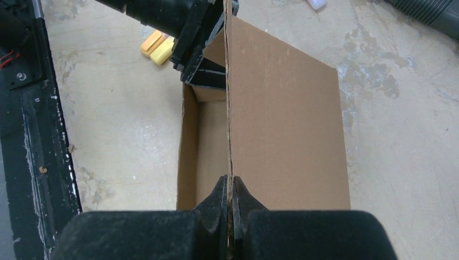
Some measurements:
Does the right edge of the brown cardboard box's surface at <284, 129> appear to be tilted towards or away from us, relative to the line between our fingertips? away
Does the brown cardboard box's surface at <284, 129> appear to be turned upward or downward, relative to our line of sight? up
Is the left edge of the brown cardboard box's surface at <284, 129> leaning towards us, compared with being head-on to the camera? yep
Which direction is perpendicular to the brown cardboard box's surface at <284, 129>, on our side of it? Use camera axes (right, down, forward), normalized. x=0.66, y=-0.16, z=-0.73
